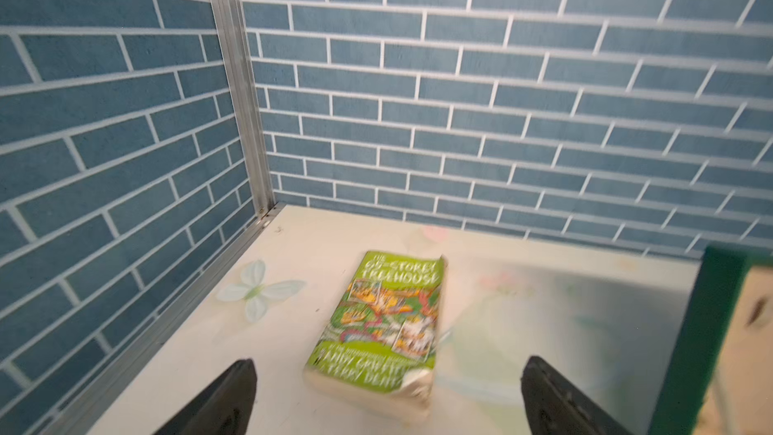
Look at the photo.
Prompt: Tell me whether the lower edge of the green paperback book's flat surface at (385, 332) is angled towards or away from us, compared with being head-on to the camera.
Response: Towards

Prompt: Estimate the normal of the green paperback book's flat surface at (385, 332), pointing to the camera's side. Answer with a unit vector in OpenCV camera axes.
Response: (0.00, -0.86, -0.51)

